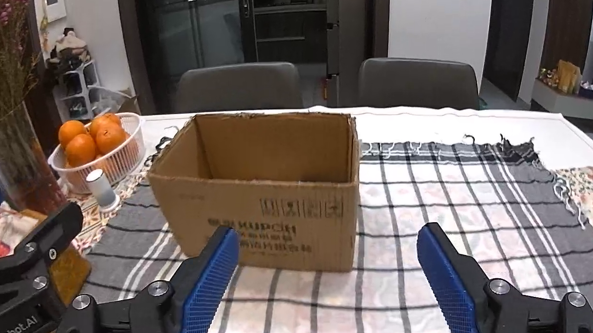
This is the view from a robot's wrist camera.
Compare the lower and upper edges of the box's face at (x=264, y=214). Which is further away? the lower edge
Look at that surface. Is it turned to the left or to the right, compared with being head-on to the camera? left
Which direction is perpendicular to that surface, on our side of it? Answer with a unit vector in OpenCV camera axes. x=-0.15, y=0.61, z=-0.78
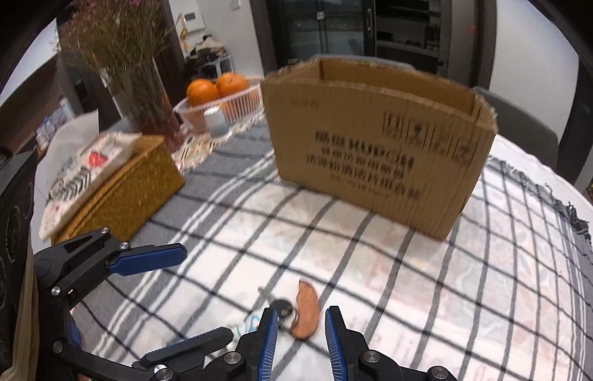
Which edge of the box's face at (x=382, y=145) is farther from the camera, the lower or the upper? the lower edge
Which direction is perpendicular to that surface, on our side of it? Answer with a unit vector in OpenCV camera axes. x=-0.54, y=0.62, z=-0.57
